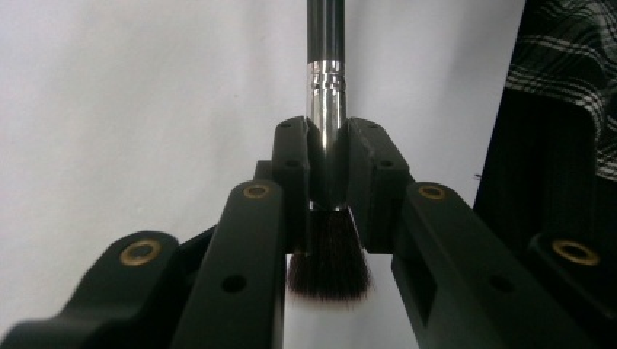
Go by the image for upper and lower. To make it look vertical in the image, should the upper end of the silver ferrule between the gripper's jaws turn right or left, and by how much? turn it 1 degree right
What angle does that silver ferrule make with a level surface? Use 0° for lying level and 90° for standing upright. 12 degrees
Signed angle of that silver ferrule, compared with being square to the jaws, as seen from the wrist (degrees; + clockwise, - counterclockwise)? -2
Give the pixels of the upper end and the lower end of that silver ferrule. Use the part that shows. (326, 60) and (329, 210)
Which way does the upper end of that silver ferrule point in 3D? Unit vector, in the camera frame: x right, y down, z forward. [-0.03, -1.00, -0.08]
